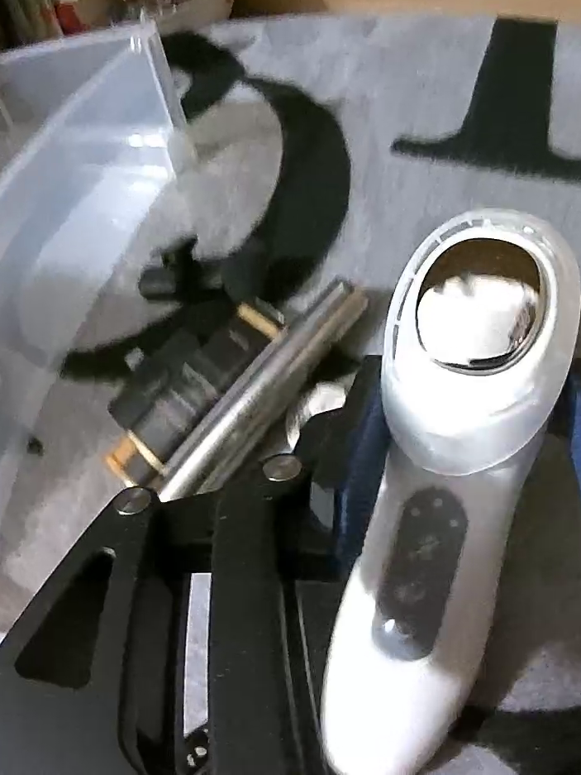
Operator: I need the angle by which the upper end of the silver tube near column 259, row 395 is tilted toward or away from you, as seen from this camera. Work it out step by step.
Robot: Ends: upper column 355, row 285; lower column 168, row 505
Axis, lower to upper (right, down, forward): (0.64, -0.75, 0.15)
Result: 6 degrees away from me.
